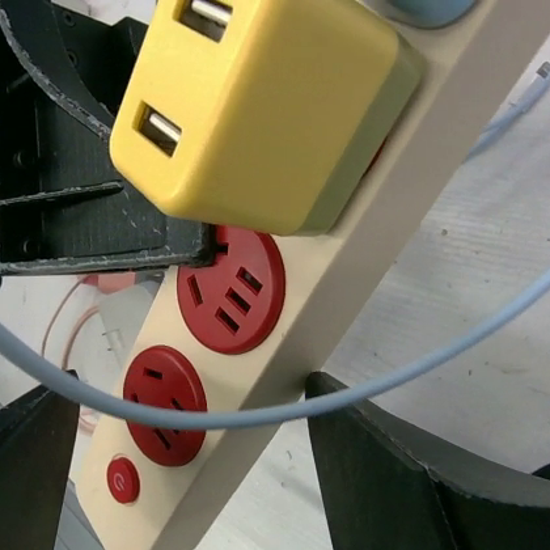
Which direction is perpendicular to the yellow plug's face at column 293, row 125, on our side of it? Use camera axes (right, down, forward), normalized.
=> [0.57, 0.55, -0.60]
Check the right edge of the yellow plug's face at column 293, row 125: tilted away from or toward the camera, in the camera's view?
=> away from the camera
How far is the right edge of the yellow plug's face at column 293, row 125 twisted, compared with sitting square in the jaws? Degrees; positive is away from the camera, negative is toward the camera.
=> 29
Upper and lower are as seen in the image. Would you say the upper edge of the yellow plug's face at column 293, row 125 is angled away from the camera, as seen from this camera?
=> no
